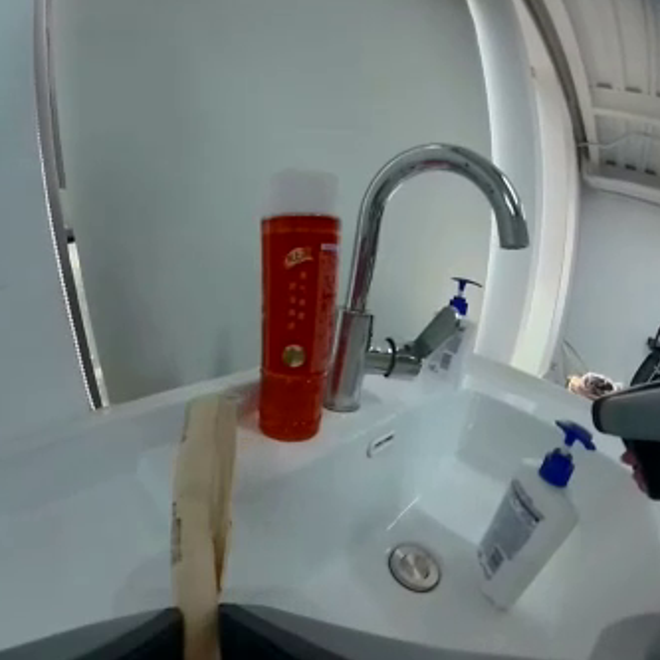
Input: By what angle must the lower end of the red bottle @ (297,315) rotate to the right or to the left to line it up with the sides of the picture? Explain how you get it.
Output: Ends: lower (285,442); upper (300,173)
Result: turn it right by 3°
